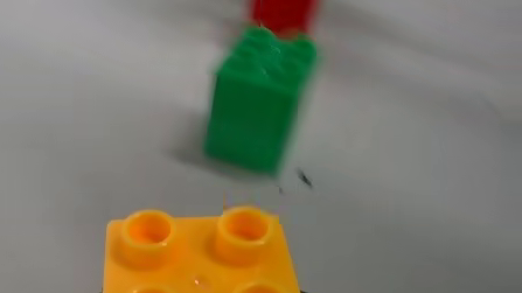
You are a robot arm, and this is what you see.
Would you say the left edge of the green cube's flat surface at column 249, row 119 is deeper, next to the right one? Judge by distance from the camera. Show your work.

Normal (right, down, forward): (-0.21, 0.54, -0.82)
Result: Yes

